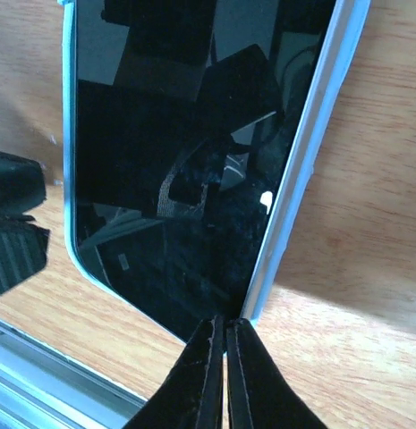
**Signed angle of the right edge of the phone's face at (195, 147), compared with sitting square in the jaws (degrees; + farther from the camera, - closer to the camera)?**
-22

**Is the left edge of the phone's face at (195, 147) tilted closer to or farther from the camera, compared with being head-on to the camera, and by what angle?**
Farther by 28 degrees

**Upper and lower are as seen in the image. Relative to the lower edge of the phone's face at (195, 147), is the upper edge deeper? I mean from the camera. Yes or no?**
No

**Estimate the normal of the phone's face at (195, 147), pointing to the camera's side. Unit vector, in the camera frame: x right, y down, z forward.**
[-0.42, 0.36, -0.83]

